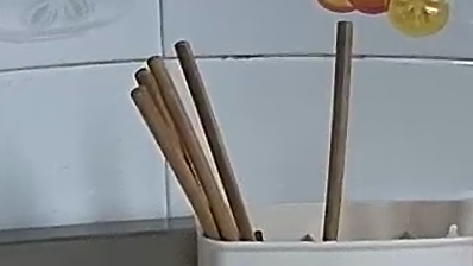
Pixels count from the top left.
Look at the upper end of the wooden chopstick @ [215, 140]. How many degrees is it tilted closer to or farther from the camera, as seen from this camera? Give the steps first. Ends: upper [180, 40]; lower [248, 241]
Axis, lower to upper (right, down, forward): [-0.30, -0.93, -0.20]
Result: 12 deg closer
